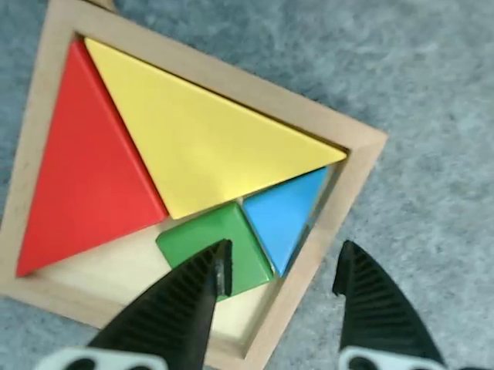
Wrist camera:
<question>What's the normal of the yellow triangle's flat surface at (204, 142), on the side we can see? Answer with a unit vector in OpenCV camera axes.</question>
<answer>[-0.04, 0.28, -0.96]</answer>
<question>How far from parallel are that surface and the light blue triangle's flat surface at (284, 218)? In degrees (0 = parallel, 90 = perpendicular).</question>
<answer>1 degree.</answer>
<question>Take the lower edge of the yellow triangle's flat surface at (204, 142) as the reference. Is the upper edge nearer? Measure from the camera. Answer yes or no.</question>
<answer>Yes.</answer>
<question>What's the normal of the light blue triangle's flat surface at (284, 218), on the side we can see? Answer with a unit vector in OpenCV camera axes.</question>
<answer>[-0.03, 0.27, -0.96]</answer>
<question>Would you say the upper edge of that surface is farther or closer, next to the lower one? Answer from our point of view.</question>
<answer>Closer.</answer>
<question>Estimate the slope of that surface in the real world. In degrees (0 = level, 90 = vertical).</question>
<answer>2 degrees.</answer>
